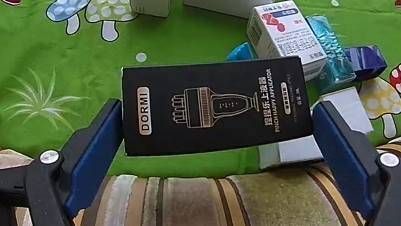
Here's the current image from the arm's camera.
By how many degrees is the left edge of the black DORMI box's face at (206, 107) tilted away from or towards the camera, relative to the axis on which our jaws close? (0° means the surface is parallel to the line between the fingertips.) 6 degrees towards
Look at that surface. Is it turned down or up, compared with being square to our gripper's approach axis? Up
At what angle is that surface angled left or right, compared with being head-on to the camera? 5 degrees right
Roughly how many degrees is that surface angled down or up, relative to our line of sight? 9 degrees up
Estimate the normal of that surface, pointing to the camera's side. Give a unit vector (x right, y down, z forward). (0.06, -0.14, -0.99)
